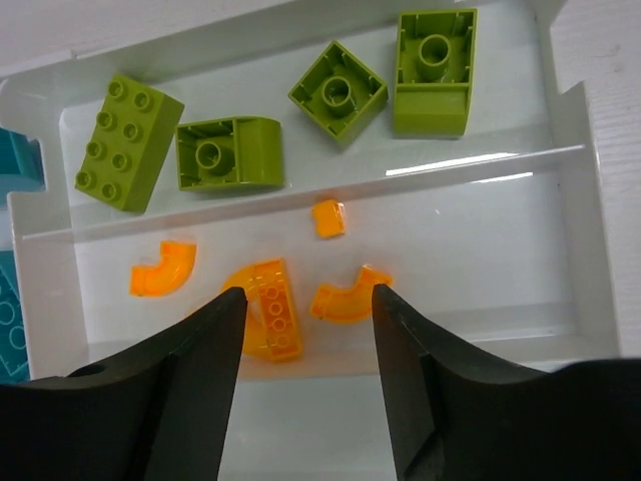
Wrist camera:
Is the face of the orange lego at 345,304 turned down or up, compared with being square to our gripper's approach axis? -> up
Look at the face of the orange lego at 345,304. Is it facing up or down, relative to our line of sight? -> down
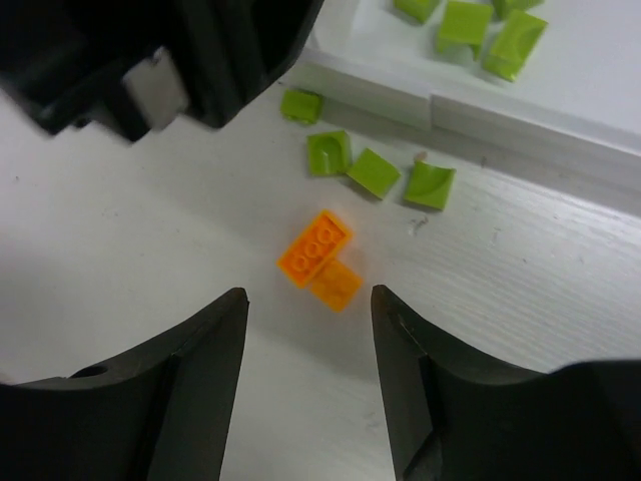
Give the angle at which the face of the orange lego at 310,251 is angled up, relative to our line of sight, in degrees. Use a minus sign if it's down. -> 1
